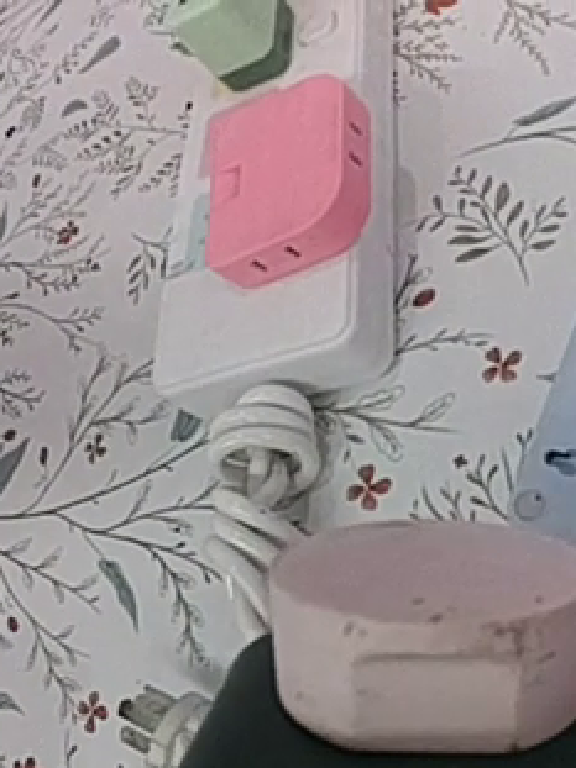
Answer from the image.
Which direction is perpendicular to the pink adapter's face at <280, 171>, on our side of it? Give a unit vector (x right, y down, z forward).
(-0.64, -0.31, -0.70)
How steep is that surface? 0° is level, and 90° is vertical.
7°
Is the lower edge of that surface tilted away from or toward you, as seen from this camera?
toward me
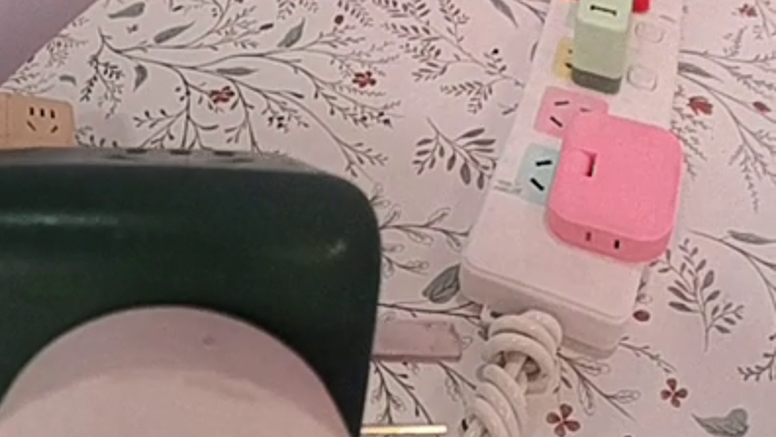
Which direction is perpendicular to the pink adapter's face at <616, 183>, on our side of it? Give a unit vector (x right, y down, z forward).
(-0.23, -0.58, -0.78)
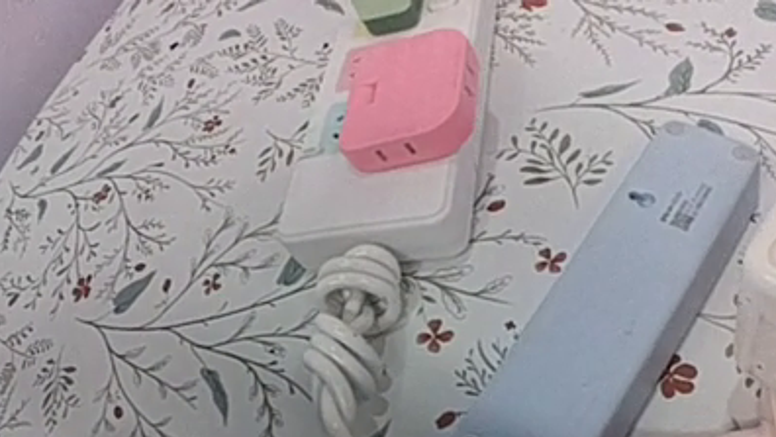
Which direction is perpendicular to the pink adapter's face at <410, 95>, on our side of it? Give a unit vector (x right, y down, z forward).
(-0.50, -0.52, -0.69)
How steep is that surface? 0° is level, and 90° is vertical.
7°
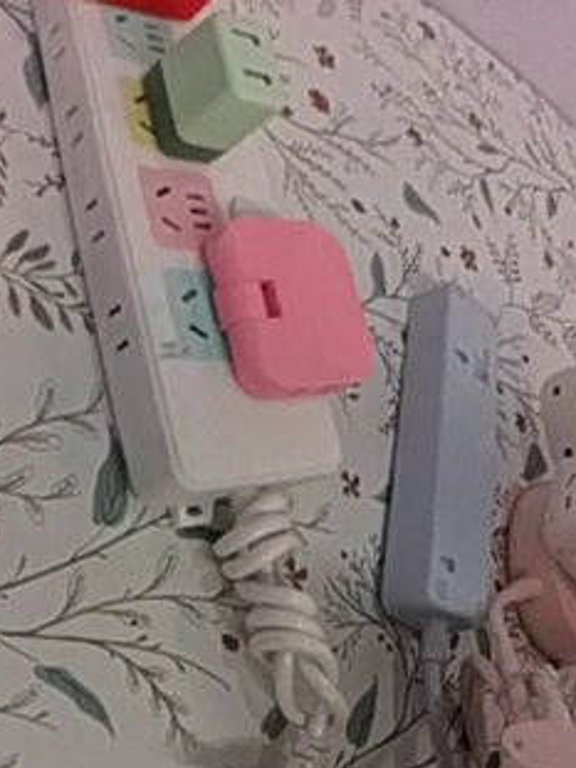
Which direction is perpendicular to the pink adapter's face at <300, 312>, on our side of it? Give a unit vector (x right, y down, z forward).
(0.57, -0.28, -0.77)
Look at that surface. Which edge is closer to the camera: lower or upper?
the lower edge
